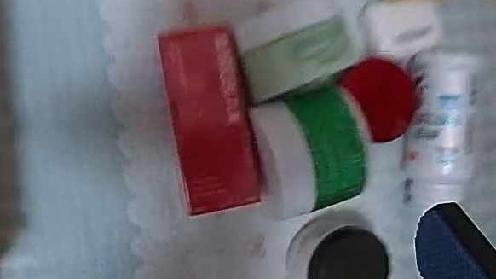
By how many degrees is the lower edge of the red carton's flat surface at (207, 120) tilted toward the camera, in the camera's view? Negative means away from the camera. -1
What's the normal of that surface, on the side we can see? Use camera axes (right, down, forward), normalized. [0.11, 0.06, -0.99]
